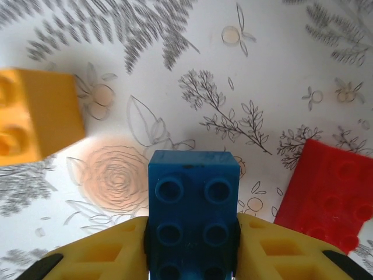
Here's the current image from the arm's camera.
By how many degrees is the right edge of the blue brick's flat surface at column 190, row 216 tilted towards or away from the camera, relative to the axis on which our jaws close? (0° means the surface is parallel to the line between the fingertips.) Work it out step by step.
Normal (right, down, forward): (-0.02, 0.13, -0.99)
Line between the fingertips: (1.00, -0.02, -0.01)
Result: towards the camera by 1°

